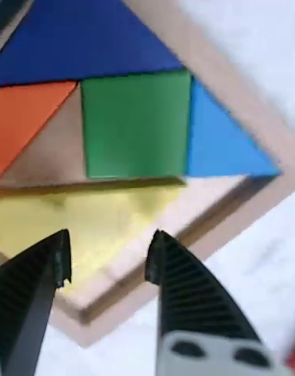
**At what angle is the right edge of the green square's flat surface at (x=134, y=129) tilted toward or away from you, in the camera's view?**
8 degrees away.

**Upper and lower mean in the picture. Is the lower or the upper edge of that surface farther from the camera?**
Lower.

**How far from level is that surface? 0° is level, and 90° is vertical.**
2 degrees.

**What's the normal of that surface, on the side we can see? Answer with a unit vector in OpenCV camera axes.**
x=0.17, y=0.39, z=-0.91

